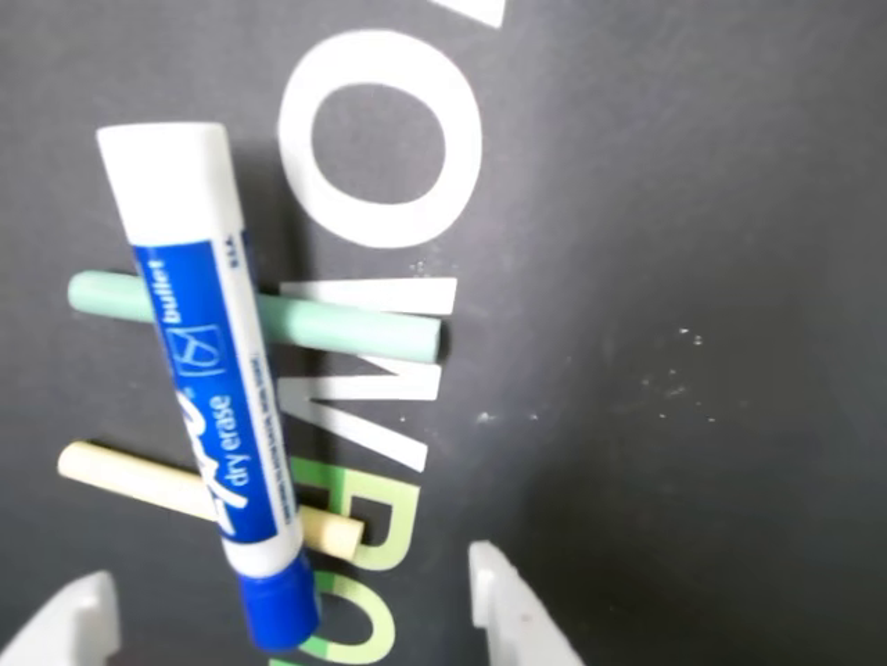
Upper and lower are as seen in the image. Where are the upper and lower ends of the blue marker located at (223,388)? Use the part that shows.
(155,124) and (291,648)
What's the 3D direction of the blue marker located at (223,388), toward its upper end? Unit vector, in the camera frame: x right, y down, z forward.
(-0.04, -0.92, -0.39)
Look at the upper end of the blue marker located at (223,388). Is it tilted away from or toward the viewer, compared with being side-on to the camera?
toward the viewer
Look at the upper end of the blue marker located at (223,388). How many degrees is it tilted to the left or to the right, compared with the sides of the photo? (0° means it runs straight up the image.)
to the left by 15 deg
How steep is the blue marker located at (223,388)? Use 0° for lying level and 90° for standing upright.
2 deg
